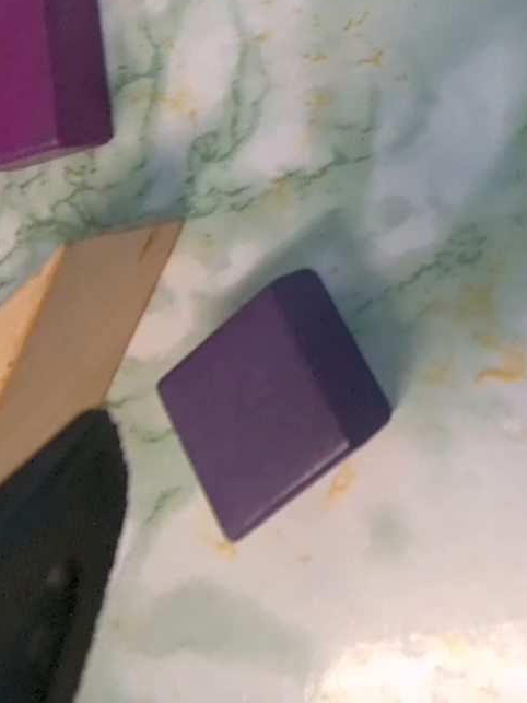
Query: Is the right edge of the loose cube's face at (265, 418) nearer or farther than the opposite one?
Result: Nearer.
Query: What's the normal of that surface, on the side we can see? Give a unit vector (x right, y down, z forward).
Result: (-0.55, 0.22, -0.81)
